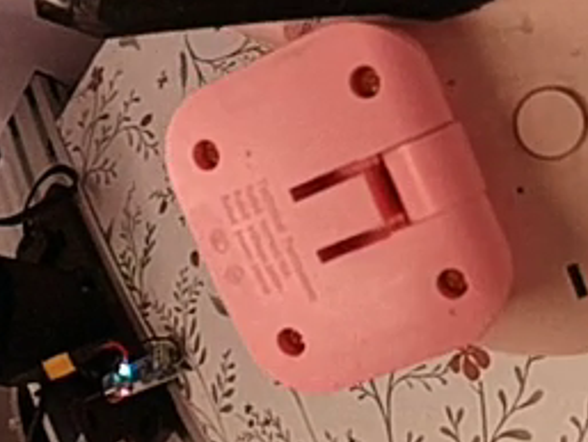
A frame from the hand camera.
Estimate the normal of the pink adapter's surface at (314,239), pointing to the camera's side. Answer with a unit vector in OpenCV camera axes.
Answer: (-0.34, 0.22, -0.91)
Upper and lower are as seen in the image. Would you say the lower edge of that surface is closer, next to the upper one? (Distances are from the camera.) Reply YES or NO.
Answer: NO
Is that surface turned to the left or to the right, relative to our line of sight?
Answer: left
